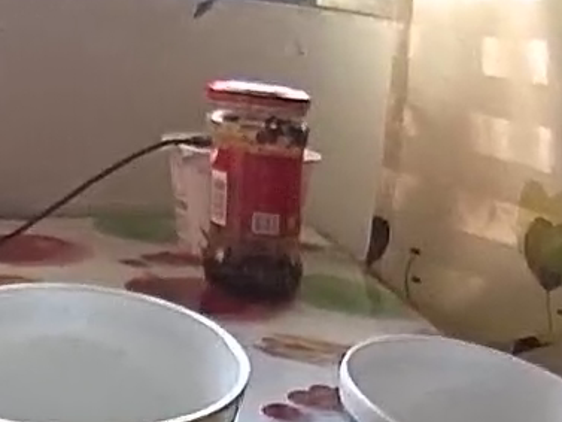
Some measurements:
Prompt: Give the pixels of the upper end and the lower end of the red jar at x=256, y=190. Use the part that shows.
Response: x=259, y=82 and x=250, y=299

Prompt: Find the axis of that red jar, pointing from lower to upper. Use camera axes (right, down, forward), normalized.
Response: x=0.10, y=-0.98, z=-0.17

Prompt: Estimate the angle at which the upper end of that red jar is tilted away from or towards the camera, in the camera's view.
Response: towards the camera by 9°

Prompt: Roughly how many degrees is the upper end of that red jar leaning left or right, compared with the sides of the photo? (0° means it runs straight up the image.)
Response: right by 3°

